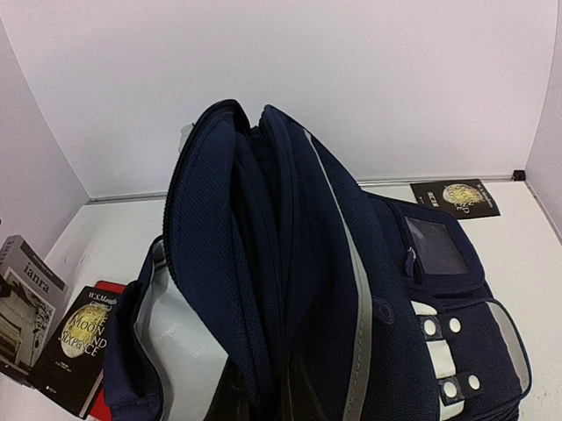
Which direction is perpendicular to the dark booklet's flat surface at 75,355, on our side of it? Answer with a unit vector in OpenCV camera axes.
[-0.15, -0.78, -0.61]
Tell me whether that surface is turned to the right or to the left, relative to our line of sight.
left
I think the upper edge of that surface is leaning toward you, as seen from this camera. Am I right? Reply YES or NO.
NO
